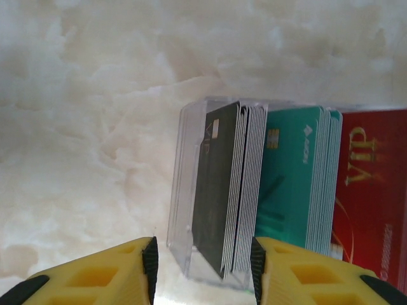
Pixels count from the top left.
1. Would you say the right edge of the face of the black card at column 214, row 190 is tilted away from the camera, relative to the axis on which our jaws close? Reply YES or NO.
NO
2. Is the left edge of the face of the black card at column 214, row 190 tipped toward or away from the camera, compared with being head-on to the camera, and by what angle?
64 degrees away
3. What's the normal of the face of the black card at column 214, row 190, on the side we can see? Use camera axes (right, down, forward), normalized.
x=-0.92, y=-0.12, z=-0.39
